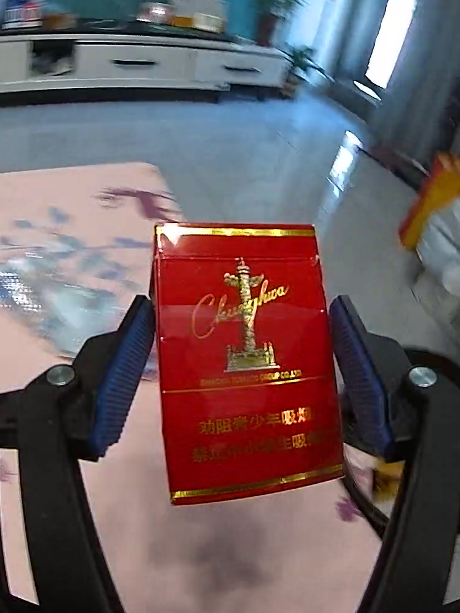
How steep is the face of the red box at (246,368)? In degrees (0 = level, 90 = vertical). 27 deg
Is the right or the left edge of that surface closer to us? Left
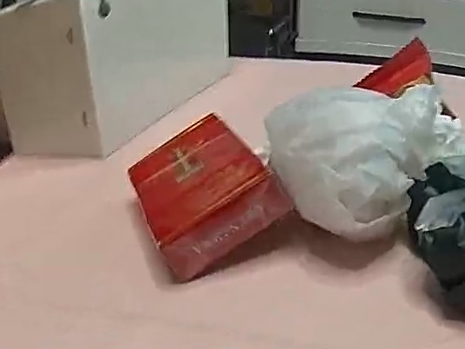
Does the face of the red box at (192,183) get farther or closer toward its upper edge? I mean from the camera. Farther
